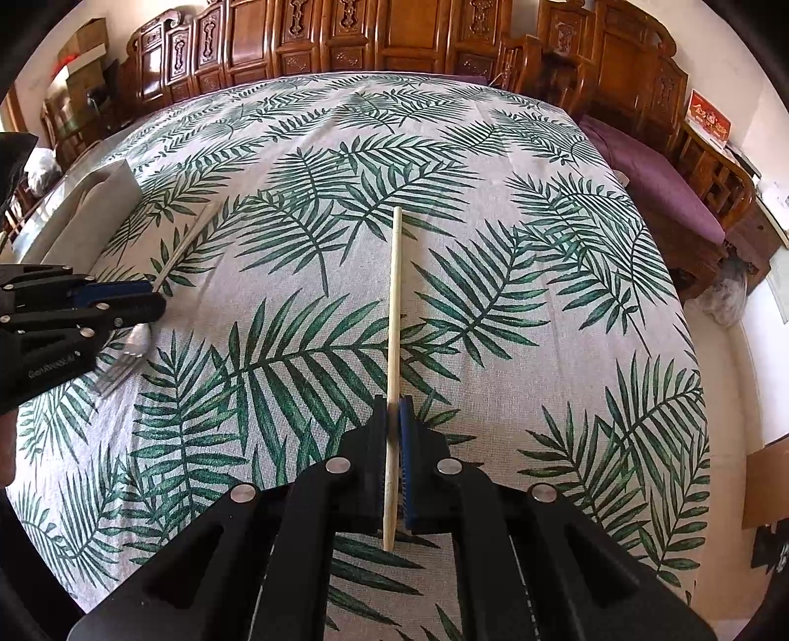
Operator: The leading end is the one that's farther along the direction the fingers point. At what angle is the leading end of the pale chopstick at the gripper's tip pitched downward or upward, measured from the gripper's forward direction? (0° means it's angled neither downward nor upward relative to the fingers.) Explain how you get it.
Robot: Ends: upper (x=396, y=206); lower (x=391, y=551)
Axis, lower to upper (right, down, forward): [0.01, -0.84, 0.54]
Fingers: [-0.01, -0.22, 0.98]
Result: 45 degrees up
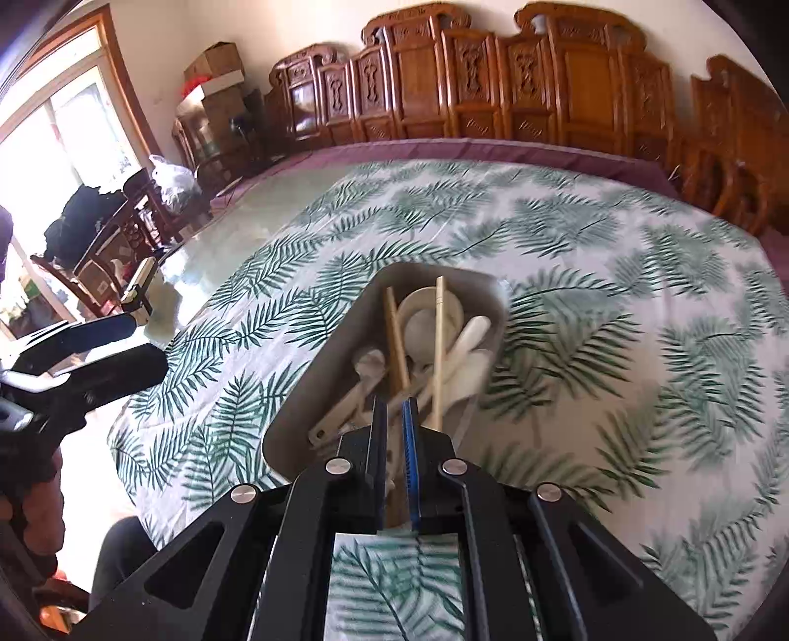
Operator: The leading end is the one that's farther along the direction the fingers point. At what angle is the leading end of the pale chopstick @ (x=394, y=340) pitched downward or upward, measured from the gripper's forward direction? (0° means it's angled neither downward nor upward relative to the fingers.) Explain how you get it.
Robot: Ends: upper (x=387, y=287); lower (x=402, y=394)
Axis, lower to upper (right, down, forward): [-0.12, -0.83, 0.55]
Fingers: [-0.01, -0.22, 0.98]
Result: 44 degrees up
